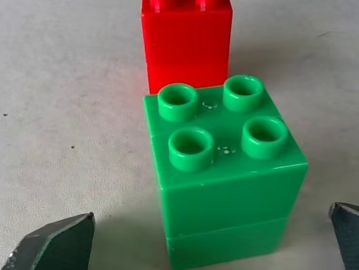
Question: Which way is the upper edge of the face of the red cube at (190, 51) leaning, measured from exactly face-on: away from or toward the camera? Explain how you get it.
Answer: Normal (right, down, forward): (-0.01, 0.74, -0.68)
Result: Toward the camera.

